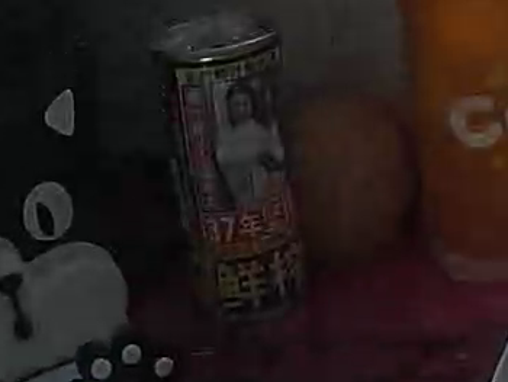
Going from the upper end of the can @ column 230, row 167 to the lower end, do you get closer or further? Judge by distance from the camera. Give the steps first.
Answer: Ends: lower column 256, row 319; upper column 213, row 14
Axis, upper to lower (right, down, forward): (0.14, 0.91, 0.38)
Result: further
